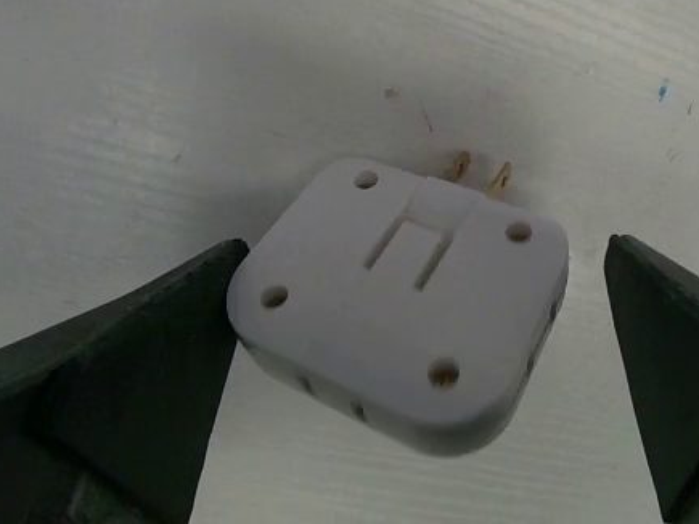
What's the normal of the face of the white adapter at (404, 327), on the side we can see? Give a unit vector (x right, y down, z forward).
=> (-0.20, -0.63, -0.75)
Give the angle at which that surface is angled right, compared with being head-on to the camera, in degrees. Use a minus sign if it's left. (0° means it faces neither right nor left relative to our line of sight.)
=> -10
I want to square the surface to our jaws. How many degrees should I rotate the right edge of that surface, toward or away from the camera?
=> turn it 5° away from the camera
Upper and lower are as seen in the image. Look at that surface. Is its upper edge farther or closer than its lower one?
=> farther
